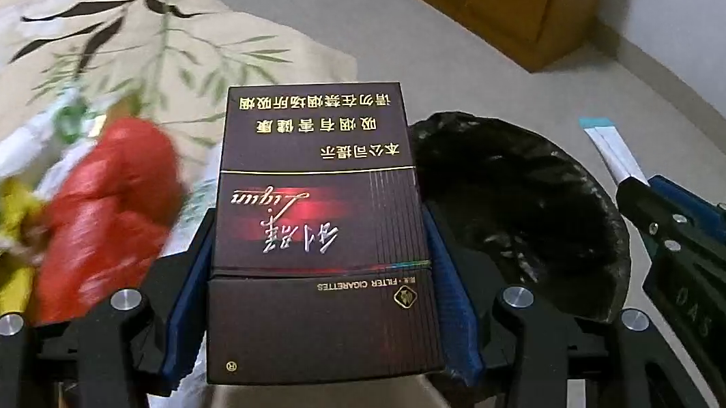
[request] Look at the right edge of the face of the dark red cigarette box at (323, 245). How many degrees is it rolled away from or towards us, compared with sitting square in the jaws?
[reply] 1 degree away.
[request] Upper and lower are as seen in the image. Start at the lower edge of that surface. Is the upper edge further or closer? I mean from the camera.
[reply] Further.
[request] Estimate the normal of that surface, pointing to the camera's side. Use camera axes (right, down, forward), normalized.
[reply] (0.12, -0.41, -0.90)
